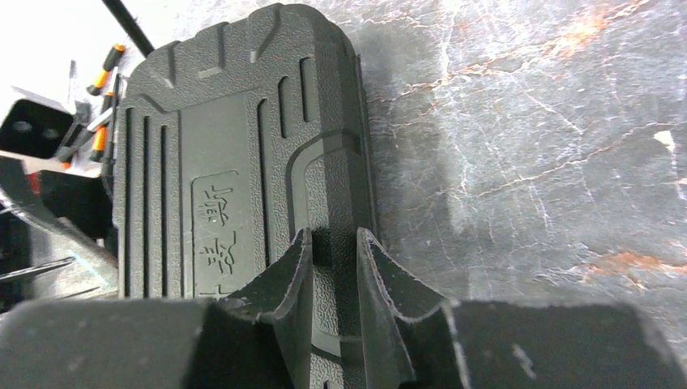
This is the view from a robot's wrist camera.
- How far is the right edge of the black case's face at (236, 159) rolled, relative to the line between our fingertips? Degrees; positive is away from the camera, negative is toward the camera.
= -26
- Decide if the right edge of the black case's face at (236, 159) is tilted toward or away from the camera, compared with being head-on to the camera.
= Toward.
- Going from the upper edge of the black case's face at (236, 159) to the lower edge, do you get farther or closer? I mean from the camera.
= Closer.
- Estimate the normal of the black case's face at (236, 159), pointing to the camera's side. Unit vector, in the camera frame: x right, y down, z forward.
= (-0.44, -0.09, -0.89)
